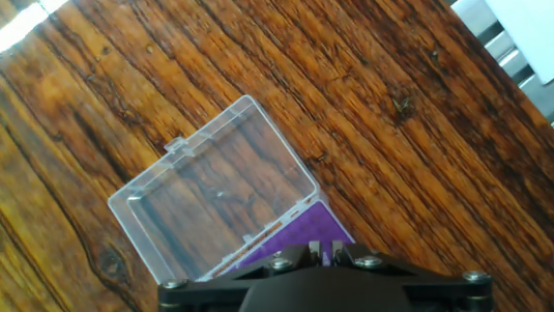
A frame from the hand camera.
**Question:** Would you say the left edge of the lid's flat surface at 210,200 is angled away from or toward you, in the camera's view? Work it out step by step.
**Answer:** Normal (right, down, forward): x=-0.10, y=0.07, z=-0.99
Result: away from me

